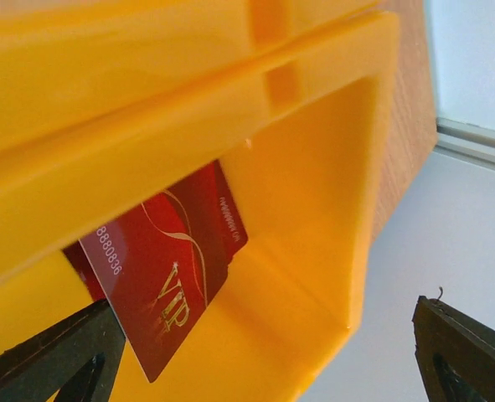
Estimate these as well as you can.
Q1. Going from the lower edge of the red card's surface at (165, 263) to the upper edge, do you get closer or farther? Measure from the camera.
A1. Closer

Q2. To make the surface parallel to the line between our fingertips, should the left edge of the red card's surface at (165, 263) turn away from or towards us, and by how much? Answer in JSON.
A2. {"turn": "away", "degrees": 62}

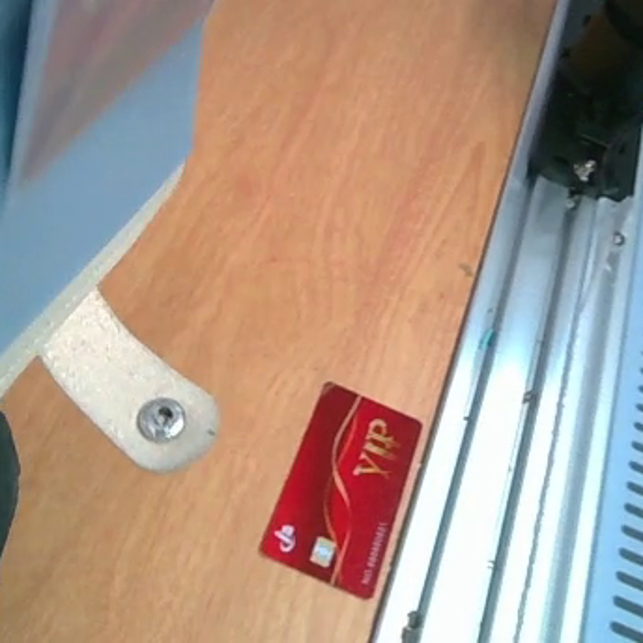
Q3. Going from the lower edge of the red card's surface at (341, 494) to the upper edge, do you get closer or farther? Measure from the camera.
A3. Farther

